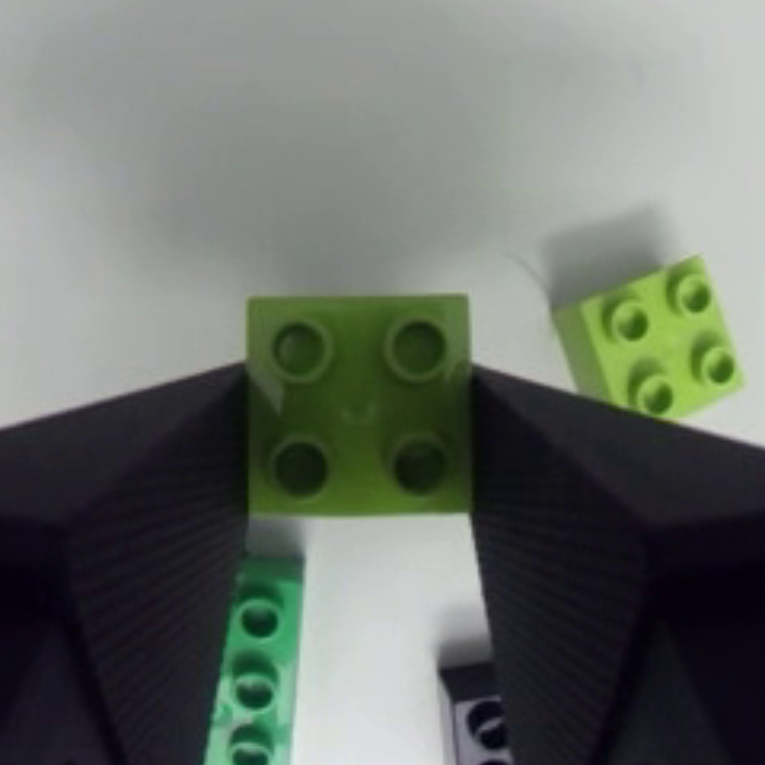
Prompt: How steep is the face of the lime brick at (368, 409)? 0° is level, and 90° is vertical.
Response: 3°

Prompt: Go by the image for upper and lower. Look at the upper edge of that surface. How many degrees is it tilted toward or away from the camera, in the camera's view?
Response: 0°

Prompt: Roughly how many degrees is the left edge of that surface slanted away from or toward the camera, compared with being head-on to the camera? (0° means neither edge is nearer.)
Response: 1° toward

